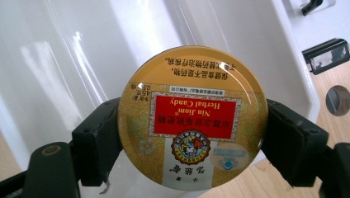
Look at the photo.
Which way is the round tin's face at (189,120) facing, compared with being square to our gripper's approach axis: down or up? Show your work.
Normal (right, down, forward): x=0.00, y=0.17, z=-0.99
Fingers: x=-0.01, y=-0.31, z=0.95
Result: up
